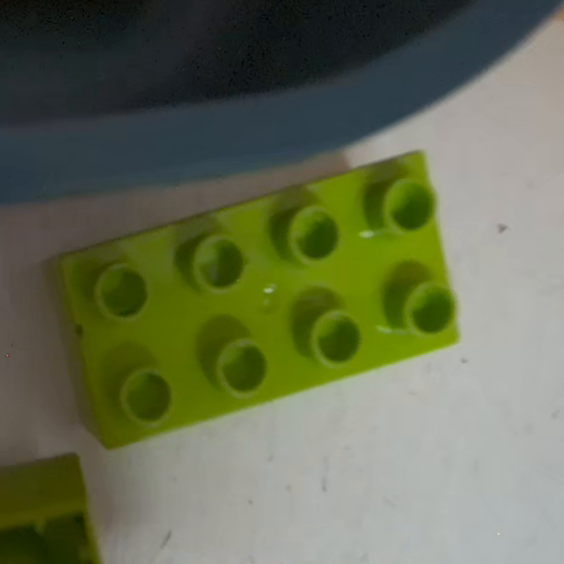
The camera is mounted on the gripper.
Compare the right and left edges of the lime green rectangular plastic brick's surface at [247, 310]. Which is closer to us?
left
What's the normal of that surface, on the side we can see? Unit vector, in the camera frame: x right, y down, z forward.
(0.49, -0.01, -0.87)
